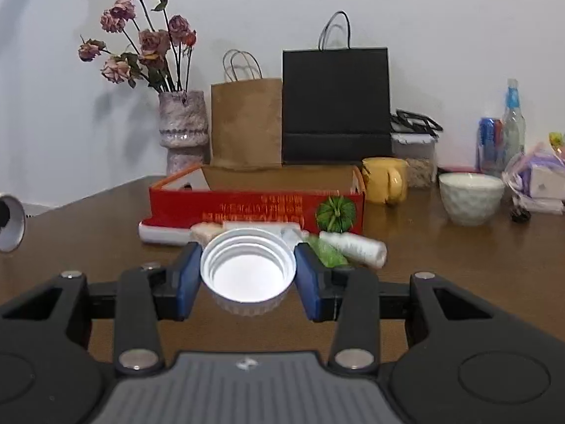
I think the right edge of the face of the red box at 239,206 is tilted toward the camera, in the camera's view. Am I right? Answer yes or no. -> Yes.
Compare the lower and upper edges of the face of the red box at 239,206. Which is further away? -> Lower.
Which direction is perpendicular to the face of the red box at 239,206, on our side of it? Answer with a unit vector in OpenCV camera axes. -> [-0.14, 0.26, -0.95]
